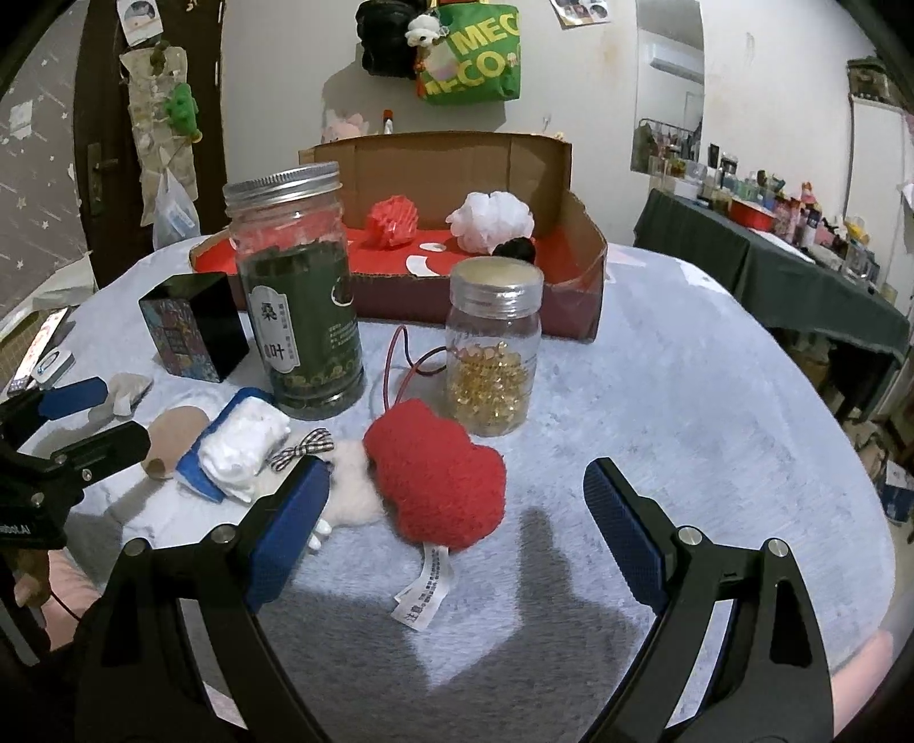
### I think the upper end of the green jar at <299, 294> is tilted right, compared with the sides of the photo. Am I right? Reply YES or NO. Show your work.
Ends: upper <285, 168>; lower <325, 418>
Result: NO

